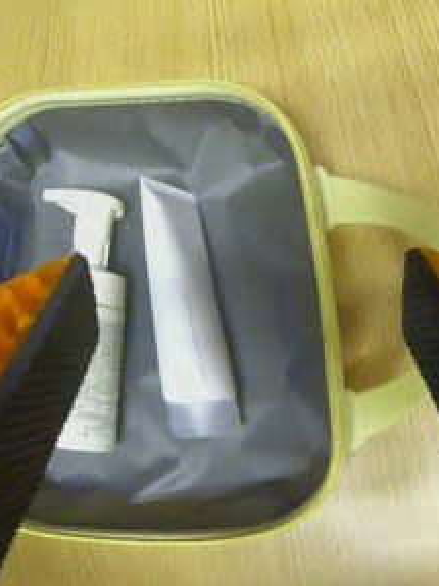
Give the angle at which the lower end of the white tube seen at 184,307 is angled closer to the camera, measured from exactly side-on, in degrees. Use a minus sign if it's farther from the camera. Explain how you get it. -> Ends: lower 209,436; upper 163,176
Axis, upper to lower (right, down, forward): x=0.16, y=0.95, z=-0.27
Result: 15
